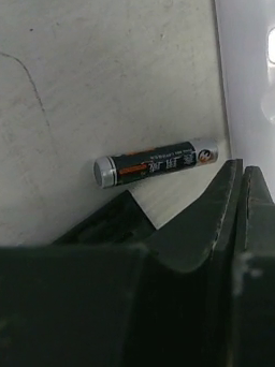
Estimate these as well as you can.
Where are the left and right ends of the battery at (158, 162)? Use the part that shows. (94, 177) and (217, 147)
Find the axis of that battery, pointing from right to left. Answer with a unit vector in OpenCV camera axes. (-0.91, 0.24, -0.33)
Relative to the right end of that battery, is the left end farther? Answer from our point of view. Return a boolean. false
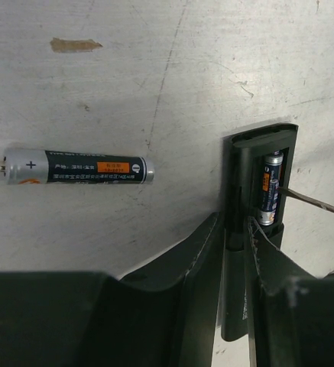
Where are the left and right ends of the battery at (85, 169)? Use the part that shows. (1, 164) and (154, 172)
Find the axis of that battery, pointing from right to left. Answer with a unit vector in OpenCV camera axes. (-0.88, -0.02, -0.47)
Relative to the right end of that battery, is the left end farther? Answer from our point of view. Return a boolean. false
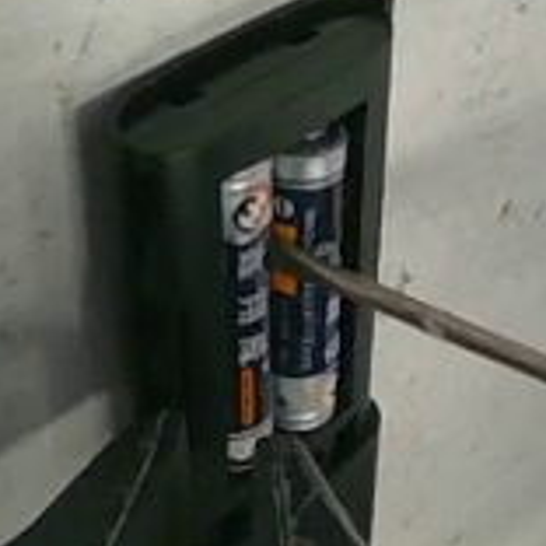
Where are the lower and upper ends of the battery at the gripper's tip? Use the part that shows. (254, 466) and (243, 163)
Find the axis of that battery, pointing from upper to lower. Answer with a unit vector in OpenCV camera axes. (0.02, 0.78, 0.62)
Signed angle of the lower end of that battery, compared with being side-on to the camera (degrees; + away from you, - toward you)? 41
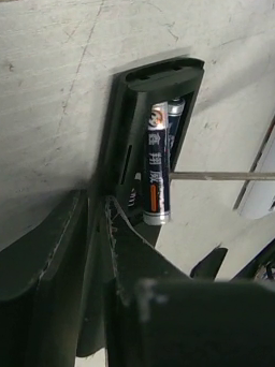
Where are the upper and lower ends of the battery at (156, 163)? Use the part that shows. (157, 102) and (155, 225)
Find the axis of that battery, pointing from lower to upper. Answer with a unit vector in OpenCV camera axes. (-0.01, -0.79, -0.61)
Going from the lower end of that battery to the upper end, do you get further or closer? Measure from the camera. closer
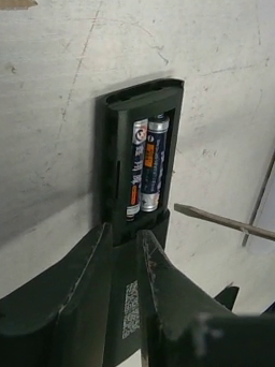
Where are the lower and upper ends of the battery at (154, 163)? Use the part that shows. (149, 212) and (159, 114)
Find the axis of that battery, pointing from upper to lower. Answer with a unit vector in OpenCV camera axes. (-0.06, 0.82, 0.57)
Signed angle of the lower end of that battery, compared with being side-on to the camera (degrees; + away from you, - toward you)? 32
